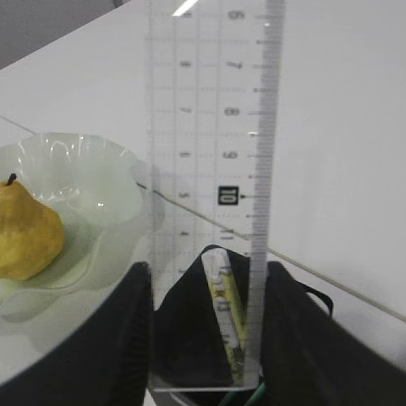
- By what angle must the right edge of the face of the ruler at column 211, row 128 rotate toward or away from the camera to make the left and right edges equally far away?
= 0 degrees.
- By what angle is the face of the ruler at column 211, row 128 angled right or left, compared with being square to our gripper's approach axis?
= 2 degrees left.
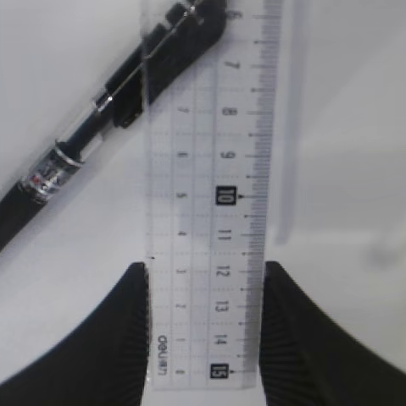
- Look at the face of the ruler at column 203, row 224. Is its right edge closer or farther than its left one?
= Farther.
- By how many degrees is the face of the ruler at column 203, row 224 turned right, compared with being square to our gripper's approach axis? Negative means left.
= 9
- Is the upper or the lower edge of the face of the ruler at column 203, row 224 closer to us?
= The upper edge.
